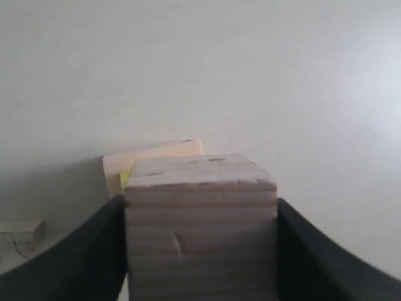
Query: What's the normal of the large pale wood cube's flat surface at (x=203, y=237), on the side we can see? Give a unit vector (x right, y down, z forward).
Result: [0.12, 0.15, -0.98]
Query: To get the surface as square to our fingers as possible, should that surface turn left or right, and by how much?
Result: turn it left by 7 degrees
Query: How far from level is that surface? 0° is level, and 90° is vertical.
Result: 12 degrees
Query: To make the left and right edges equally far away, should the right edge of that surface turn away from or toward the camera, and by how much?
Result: turn it toward the camera by 8 degrees
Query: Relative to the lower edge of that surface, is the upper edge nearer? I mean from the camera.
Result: yes
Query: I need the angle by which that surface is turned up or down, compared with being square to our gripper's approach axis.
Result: up by 15 degrees
